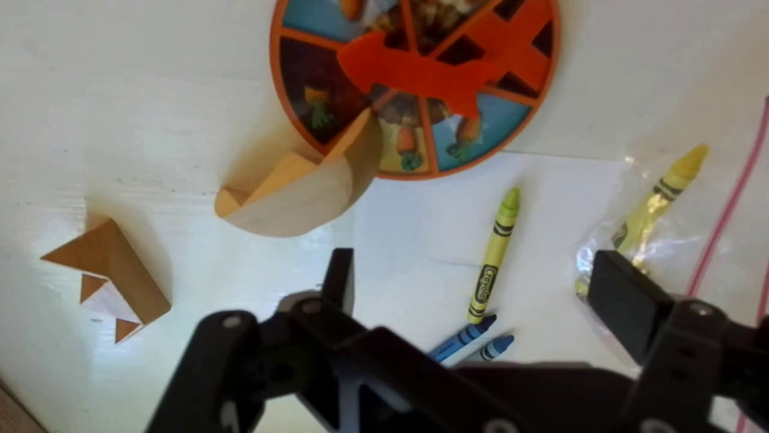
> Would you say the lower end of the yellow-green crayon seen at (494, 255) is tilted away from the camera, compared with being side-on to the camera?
yes
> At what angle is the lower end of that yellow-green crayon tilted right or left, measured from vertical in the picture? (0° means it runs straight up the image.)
18 deg left
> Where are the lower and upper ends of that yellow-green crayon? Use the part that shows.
(472, 323) and (516, 188)
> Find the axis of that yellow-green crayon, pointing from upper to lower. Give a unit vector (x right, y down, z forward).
(-0.08, 0.78, 0.62)
